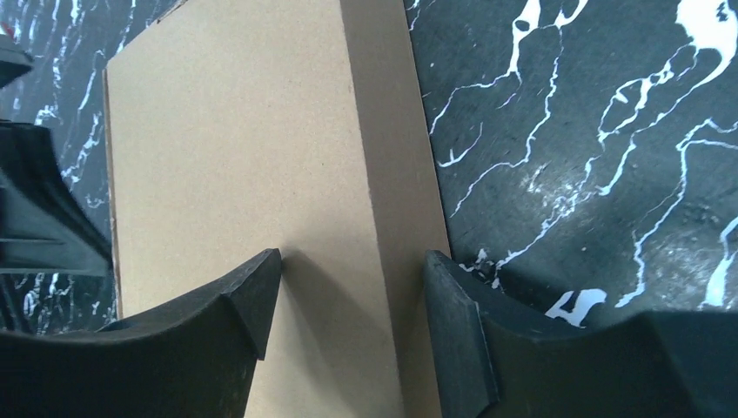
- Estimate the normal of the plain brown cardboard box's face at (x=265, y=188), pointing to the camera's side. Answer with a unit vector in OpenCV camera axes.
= (-0.53, -0.04, -0.85)
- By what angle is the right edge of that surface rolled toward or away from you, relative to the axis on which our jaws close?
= toward me by 33°
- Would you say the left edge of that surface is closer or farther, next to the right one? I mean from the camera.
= farther
